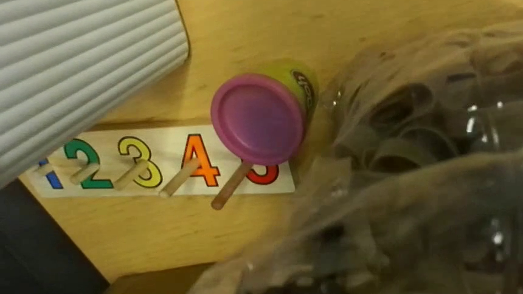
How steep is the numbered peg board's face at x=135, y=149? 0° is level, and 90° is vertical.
1 deg.
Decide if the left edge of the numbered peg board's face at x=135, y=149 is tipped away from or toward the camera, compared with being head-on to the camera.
Away.
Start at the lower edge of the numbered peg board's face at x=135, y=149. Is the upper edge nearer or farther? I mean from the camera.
Nearer.
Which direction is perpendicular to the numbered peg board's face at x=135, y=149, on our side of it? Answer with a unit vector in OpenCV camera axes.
x=-0.39, y=0.42, z=-0.82
